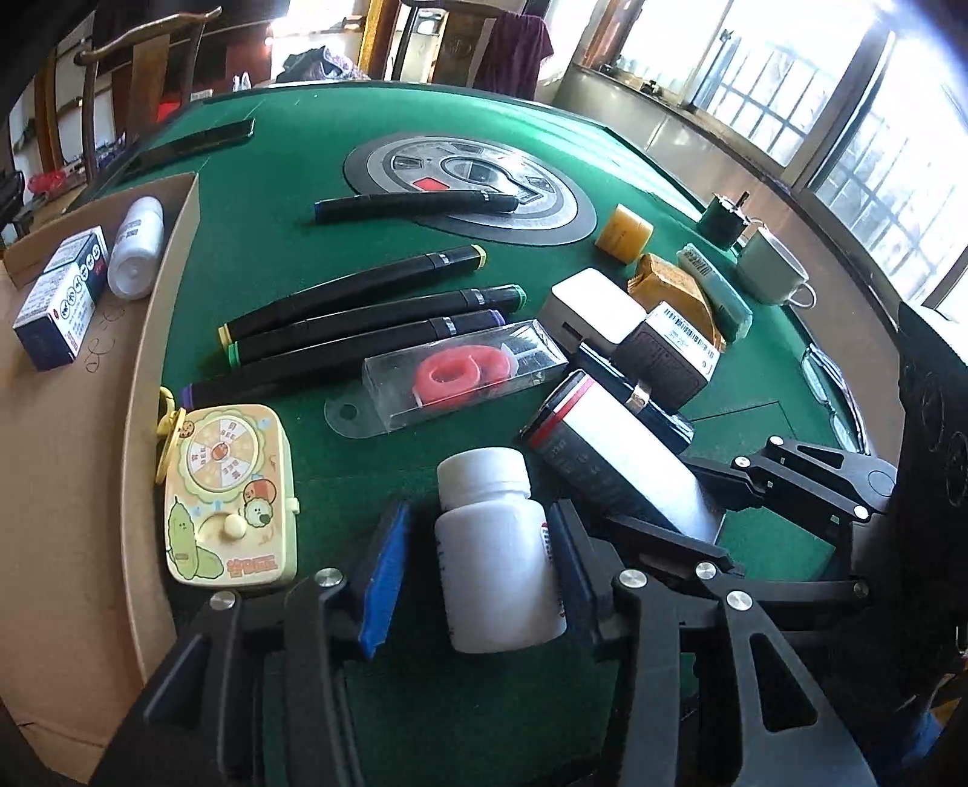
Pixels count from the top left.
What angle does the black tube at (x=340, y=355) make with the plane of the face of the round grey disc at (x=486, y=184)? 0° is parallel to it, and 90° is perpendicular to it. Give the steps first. Ends: right (x=503, y=314); left (x=183, y=408)
Axis, left to right (right, down, forward): [0.86, -0.28, 0.43]
Other normal: [0.26, -0.53, -0.81]
Result: 2 degrees
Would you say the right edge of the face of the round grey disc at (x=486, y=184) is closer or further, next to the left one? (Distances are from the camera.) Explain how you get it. Normal (right, down, forward): [0.26, -0.53, -0.81]
Result: further
